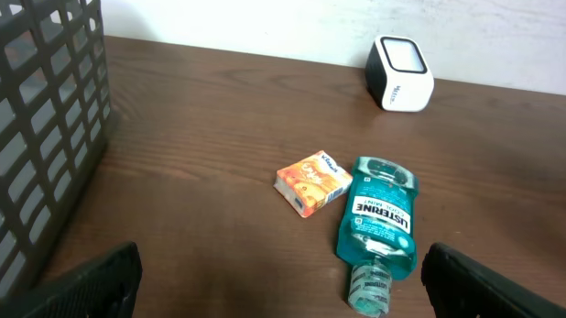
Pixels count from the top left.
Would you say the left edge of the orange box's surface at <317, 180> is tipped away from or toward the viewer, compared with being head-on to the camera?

Toward

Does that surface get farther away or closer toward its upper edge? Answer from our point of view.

Farther away

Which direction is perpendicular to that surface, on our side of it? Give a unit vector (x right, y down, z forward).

x=0.20, y=-0.69, z=-0.70

